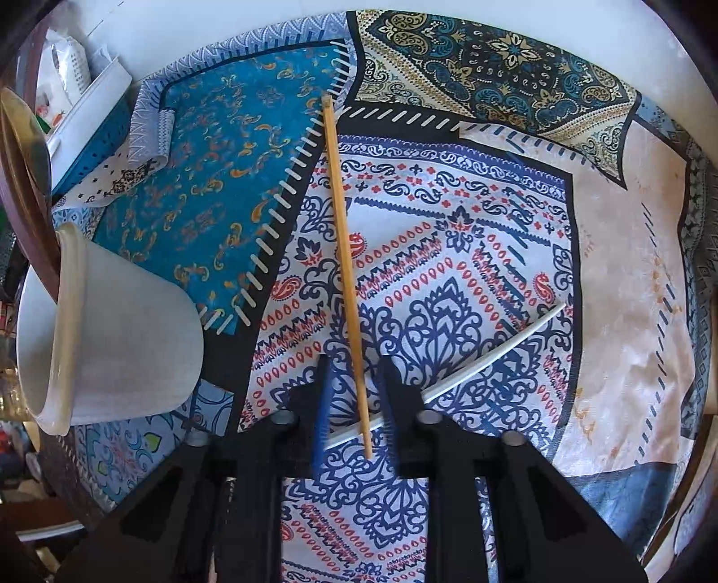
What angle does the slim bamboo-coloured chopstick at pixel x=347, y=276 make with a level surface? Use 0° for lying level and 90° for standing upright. 0 deg
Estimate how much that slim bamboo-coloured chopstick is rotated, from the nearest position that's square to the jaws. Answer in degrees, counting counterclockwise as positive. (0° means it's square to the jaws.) 8
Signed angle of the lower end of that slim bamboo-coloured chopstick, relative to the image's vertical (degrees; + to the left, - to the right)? -7
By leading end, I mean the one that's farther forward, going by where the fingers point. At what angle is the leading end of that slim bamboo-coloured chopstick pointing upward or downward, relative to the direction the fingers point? 61 deg up
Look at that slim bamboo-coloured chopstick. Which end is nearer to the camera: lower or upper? Lower
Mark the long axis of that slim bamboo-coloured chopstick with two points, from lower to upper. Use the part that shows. x=369, y=459 and x=326, y=94
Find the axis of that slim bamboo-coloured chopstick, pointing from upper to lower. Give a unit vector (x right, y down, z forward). x=0.12, y=0.96, z=-0.25
